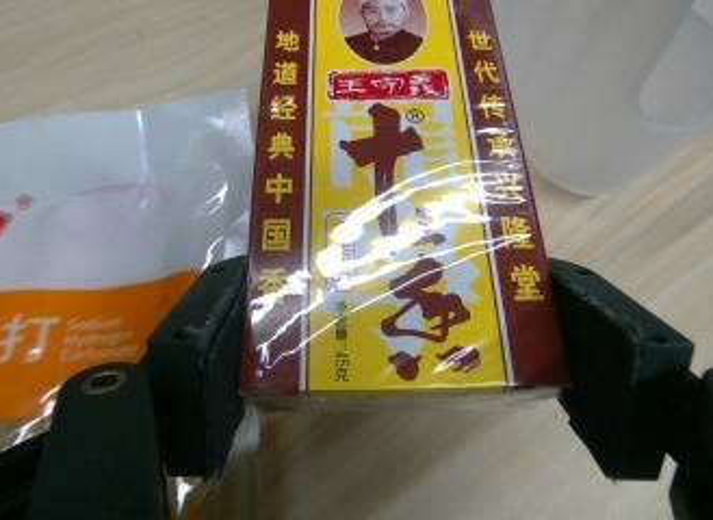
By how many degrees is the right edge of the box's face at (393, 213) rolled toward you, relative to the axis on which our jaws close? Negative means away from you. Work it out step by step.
Normal (right, down, forward): [0.02, -0.36, -0.93]
Line between the fingertips: [1.00, 0.00, 0.01]
Result: -1
